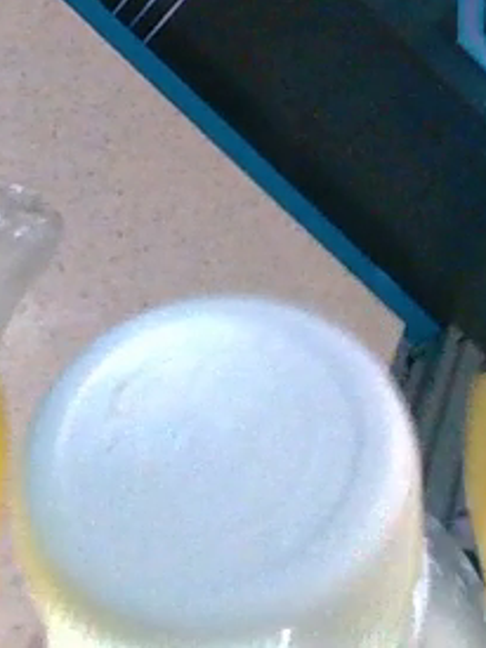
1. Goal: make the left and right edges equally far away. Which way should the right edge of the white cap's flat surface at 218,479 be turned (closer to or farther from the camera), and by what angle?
Turn it farther from the camera by 4°
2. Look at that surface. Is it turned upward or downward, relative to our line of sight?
Up
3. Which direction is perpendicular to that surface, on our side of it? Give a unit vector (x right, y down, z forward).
(-0.04, -0.48, -0.88)
